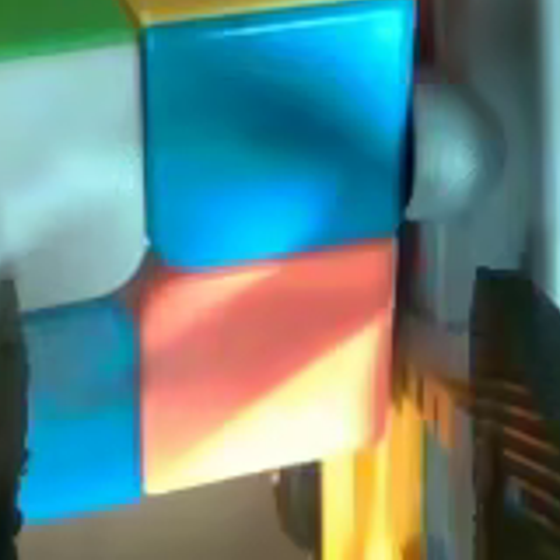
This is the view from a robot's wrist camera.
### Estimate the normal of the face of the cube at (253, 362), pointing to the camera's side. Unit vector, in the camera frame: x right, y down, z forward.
(0.33, 0.41, -0.85)

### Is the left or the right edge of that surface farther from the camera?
The right edge

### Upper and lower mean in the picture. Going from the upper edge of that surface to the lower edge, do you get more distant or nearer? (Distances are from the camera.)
More distant

